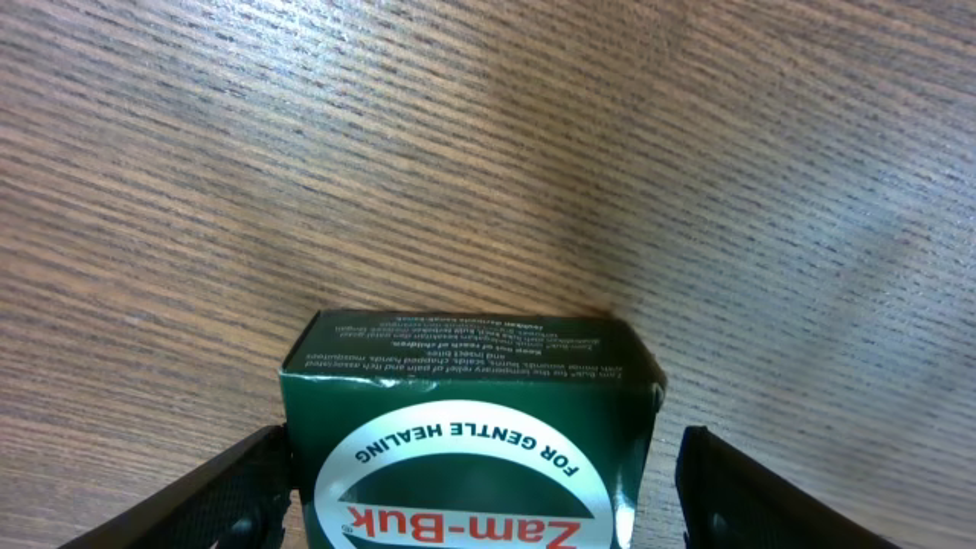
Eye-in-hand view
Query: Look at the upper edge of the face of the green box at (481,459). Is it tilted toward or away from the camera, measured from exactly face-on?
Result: toward the camera
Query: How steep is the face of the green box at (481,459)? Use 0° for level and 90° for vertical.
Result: 4 degrees
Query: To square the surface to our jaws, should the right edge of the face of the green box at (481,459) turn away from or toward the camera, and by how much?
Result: turn it away from the camera by 2 degrees
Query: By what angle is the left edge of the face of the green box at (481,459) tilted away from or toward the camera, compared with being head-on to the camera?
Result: away from the camera by 3 degrees
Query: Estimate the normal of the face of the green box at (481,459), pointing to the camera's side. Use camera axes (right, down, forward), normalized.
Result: x=-0.03, y=0.32, z=-0.95
